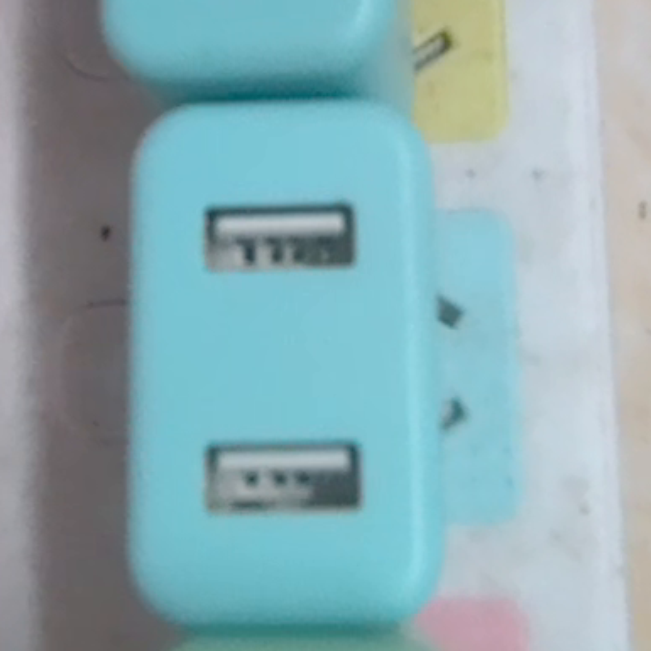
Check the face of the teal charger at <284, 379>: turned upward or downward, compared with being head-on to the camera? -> upward
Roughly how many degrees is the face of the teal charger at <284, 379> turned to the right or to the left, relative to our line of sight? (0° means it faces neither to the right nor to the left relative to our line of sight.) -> 4° to the left
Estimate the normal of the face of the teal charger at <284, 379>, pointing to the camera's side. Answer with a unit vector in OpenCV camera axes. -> x=-0.03, y=-0.19, z=-0.98
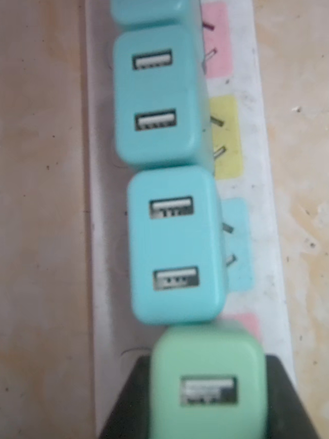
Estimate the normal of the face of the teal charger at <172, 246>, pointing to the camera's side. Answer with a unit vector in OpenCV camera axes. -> x=-0.27, y=-0.16, z=-0.95
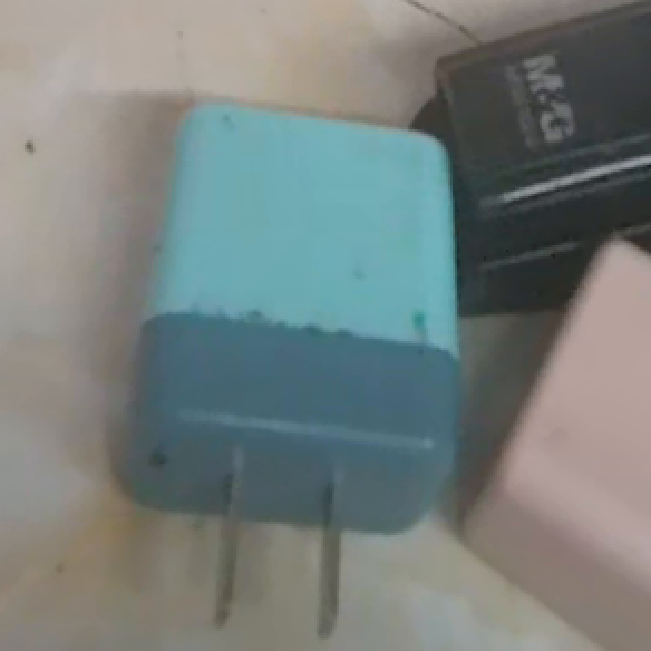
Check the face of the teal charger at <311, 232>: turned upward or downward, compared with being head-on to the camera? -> upward
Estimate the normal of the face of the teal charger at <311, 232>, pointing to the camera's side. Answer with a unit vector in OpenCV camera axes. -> x=0.17, y=-0.45, z=-0.88
